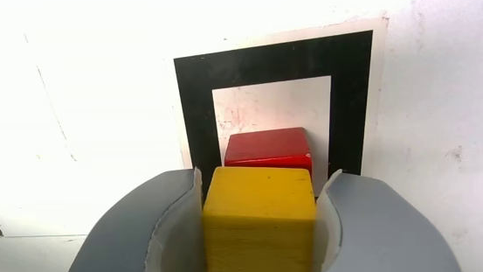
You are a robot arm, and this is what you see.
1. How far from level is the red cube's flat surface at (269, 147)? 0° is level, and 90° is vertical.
90°
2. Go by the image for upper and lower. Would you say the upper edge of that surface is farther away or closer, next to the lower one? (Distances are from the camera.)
farther away
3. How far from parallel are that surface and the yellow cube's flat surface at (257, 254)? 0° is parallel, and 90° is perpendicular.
85°
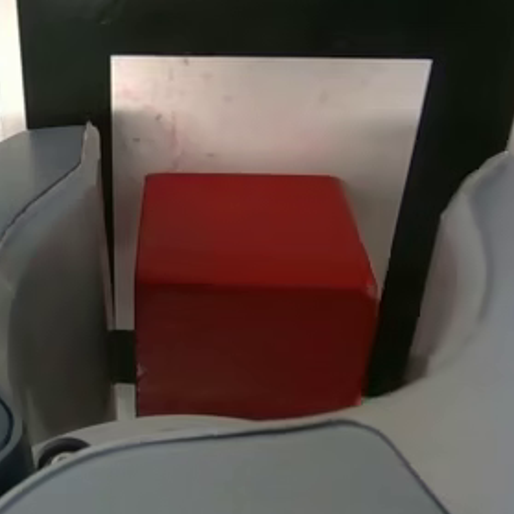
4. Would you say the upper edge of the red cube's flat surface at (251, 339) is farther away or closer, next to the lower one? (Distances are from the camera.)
closer
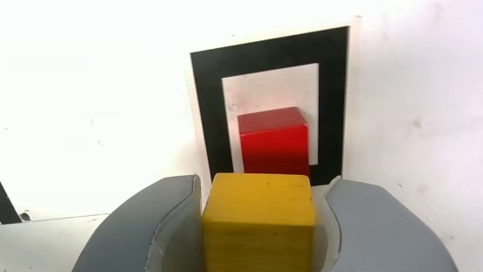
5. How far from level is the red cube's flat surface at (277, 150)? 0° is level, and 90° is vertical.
1°
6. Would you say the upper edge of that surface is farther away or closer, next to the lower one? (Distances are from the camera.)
closer
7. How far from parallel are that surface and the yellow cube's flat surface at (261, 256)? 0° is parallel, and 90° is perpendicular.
12°
